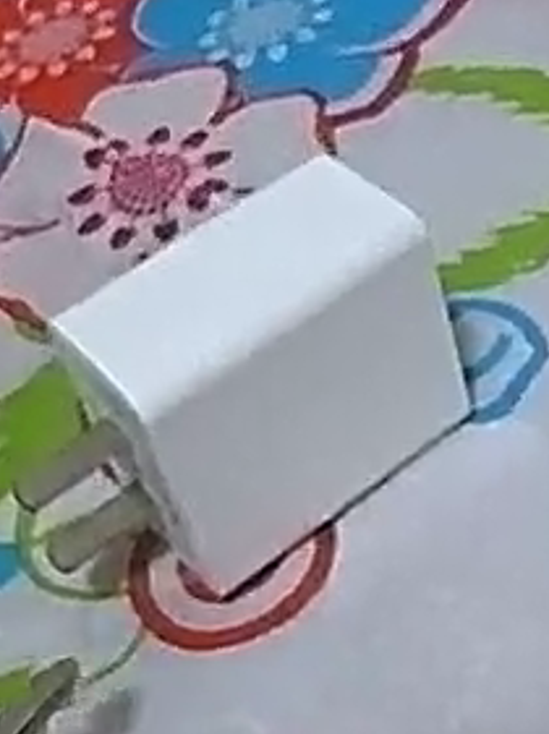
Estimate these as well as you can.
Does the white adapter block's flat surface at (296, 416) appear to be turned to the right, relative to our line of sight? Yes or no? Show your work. Normal (right, down, forward): x=0.55, y=0.46, z=-0.70
Result: Yes.
